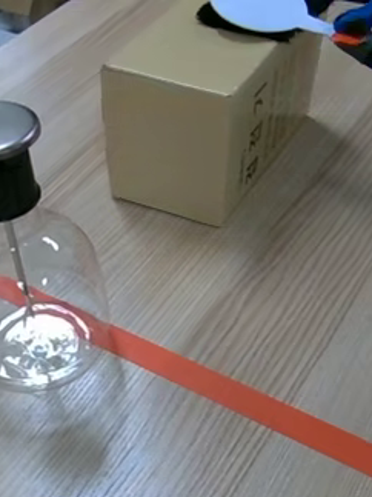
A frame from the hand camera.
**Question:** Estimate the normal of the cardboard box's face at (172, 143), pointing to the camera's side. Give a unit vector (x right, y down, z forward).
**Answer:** x=-0.43, y=0.58, z=-0.69

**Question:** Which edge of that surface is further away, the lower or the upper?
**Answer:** lower

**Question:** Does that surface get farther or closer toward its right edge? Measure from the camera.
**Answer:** closer

